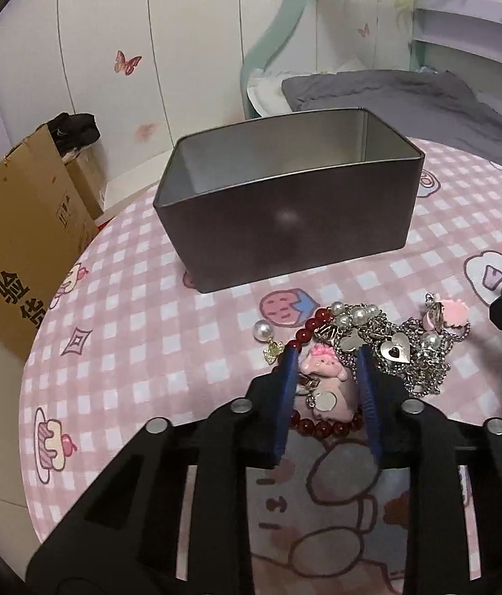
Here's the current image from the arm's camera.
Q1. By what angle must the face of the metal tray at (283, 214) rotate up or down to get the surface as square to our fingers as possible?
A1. Turn it up by 36 deg

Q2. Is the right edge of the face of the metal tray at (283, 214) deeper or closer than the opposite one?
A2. Deeper

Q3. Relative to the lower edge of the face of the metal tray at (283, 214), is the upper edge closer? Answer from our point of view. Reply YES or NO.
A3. YES

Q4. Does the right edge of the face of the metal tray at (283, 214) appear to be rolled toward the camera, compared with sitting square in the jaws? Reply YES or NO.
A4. NO

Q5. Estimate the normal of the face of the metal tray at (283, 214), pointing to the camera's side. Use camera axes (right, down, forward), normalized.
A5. (0.11, 0.78, -0.61)

